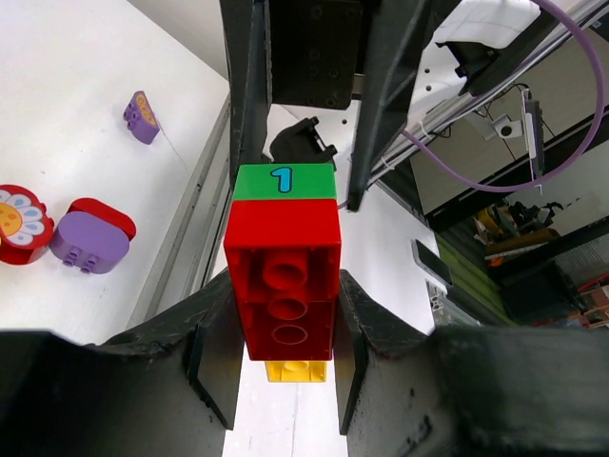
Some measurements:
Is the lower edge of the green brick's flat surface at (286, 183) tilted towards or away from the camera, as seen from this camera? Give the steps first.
Normal (right, down, forward): (-0.02, -0.69, -0.72)
Result: towards
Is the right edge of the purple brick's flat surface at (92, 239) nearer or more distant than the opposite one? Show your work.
Normal (right, down, forward): (0.66, -0.49, -0.57)
Result: more distant
